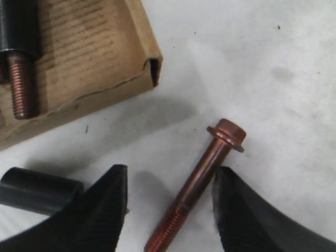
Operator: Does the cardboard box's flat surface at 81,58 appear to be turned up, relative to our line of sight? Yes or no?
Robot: yes
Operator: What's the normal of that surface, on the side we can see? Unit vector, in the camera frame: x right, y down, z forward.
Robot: [-0.01, -0.10, -1.00]
